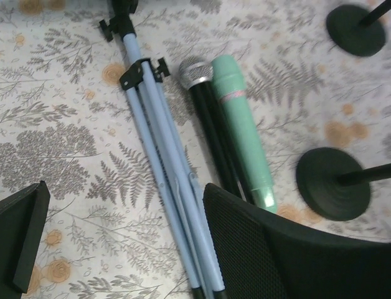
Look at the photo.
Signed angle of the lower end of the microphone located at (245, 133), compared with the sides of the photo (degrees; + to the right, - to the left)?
18
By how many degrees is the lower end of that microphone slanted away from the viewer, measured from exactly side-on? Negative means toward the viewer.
-9
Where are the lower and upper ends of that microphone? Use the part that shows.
(270, 213) and (219, 56)
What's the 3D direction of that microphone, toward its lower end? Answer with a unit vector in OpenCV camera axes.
(0.26, 0.95, -0.14)
